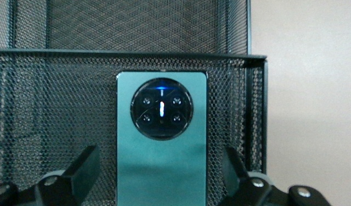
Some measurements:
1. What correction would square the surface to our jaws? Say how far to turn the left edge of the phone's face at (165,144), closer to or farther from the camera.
0°
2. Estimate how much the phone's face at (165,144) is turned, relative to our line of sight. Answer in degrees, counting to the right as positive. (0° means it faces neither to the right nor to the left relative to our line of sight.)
-2
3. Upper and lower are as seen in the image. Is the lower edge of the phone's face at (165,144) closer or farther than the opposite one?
Farther
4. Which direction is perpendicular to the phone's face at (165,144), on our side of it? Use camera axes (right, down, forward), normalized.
(0.00, 0.14, -0.99)
